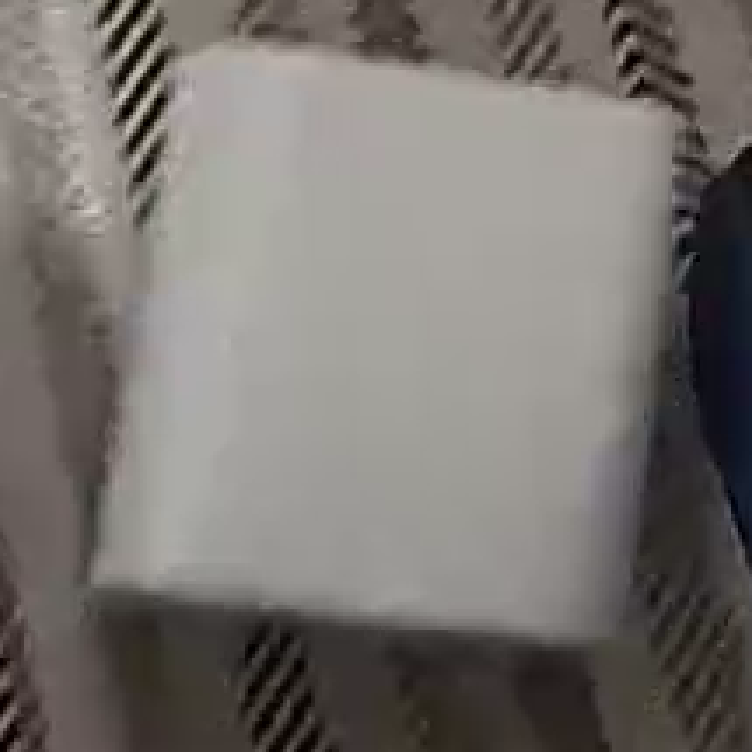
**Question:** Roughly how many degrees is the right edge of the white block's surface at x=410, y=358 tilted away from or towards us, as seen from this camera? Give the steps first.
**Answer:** Normal (right, down, forward): (0.10, -0.04, -0.99)
Result: away by 6°

